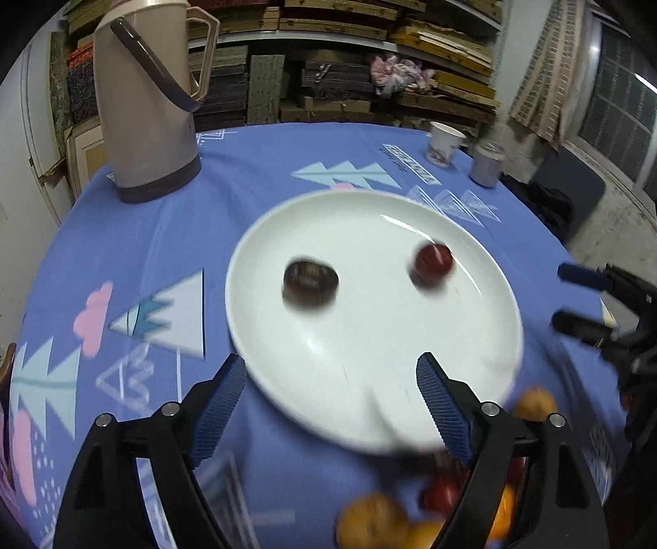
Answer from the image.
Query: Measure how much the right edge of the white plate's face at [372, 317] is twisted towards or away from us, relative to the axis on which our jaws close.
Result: 6 deg away from us
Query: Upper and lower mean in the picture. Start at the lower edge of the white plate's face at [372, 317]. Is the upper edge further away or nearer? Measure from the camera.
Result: further away
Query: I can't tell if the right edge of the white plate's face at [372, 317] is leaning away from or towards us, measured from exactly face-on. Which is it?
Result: away from us
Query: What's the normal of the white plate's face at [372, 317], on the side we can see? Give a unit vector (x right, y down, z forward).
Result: x=0.12, y=-0.65, z=-0.75
